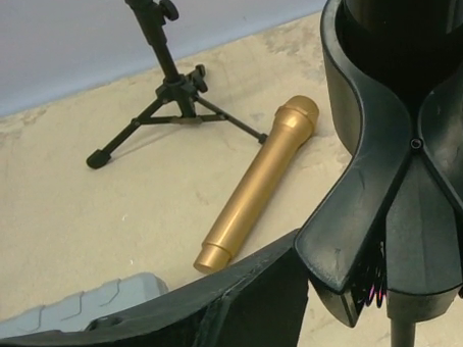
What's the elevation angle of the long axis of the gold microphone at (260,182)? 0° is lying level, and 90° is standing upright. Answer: 4°
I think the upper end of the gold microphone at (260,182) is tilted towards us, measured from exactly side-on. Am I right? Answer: no
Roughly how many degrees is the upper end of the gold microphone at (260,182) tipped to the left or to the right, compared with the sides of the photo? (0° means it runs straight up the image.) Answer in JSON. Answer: {"direction": "right", "degrees": 31}
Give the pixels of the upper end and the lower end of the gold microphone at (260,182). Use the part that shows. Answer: (310,98) and (205,273)
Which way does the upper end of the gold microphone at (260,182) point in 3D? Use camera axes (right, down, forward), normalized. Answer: (0.46, -0.76, 0.46)
